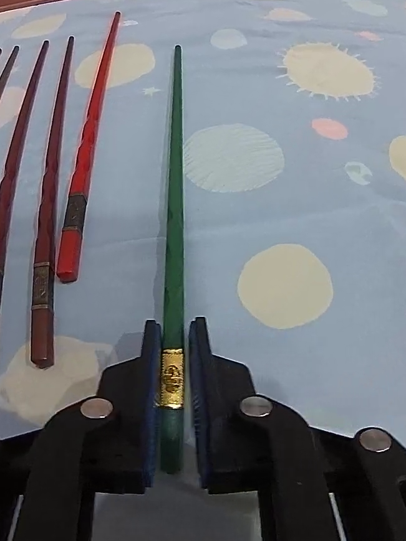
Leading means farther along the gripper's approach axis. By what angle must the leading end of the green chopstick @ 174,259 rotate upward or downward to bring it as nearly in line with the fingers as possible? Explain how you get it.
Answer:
Ends: upper 178,45; lower 171,473
Axis, lower to upper (right, down, forward): [-0.03, -0.87, 0.50]
Fingers: [-0.07, -0.33, 0.94]
Result: turn it 41 degrees down
